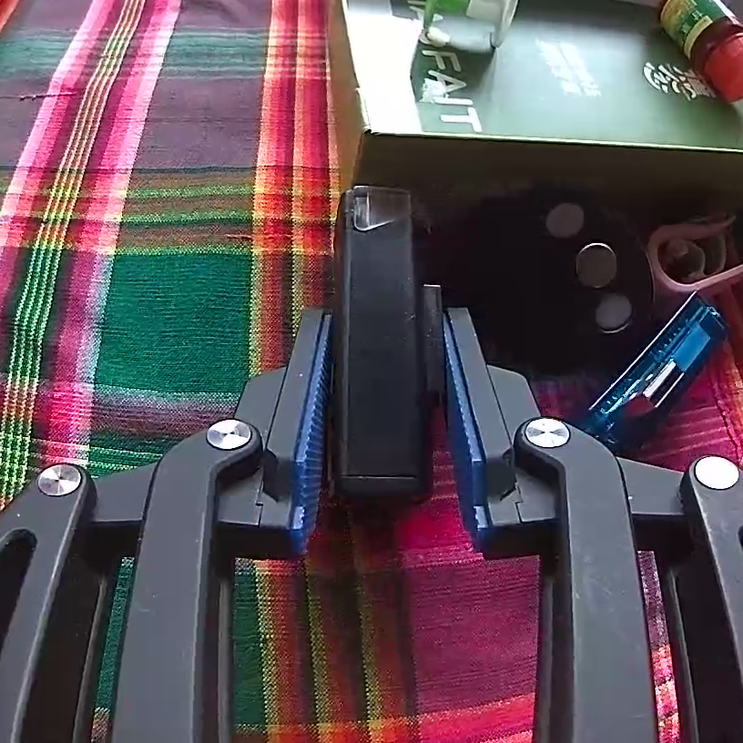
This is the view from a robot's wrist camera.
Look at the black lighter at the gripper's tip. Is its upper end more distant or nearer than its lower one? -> More distant
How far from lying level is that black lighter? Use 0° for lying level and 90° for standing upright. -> 3°
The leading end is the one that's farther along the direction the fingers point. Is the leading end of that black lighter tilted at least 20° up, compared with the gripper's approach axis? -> Yes
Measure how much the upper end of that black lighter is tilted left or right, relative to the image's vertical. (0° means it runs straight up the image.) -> 1° left
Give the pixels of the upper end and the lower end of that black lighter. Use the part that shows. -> <378, 187> and <382, 498>
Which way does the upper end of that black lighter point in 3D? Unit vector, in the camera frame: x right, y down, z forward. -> x=-0.01, y=-0.96, z=0.28
